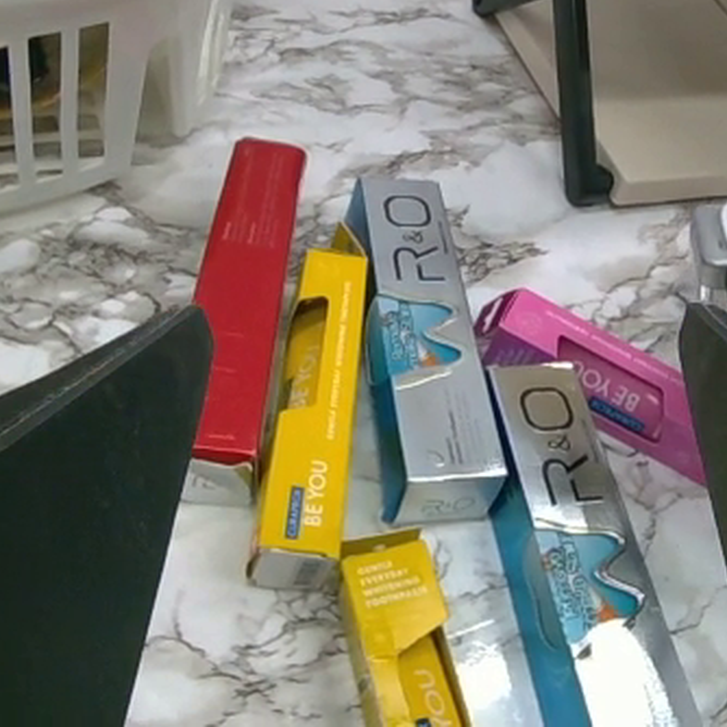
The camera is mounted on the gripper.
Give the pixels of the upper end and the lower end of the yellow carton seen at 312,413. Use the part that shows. 338,252 and 285,588
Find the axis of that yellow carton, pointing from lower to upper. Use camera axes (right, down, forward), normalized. (0.08, -0.80, 0.59)
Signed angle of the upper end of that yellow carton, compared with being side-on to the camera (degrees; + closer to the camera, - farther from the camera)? -34
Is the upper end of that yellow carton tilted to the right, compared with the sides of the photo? yes
